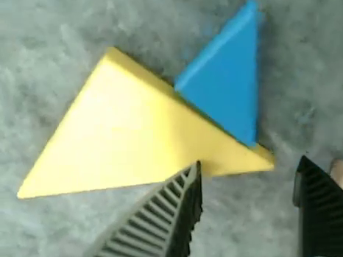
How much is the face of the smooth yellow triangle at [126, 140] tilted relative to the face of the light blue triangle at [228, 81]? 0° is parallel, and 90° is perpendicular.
2 deg

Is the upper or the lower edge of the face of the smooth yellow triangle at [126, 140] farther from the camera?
the lower edge

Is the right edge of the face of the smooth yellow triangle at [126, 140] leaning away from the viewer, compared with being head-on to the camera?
no

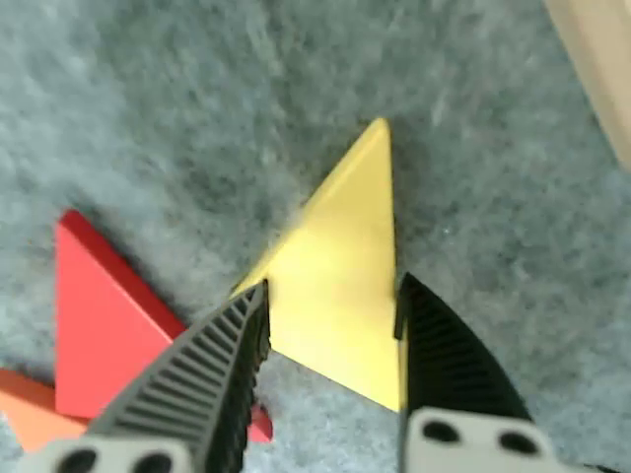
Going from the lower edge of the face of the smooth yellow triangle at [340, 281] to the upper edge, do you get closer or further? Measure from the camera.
closer

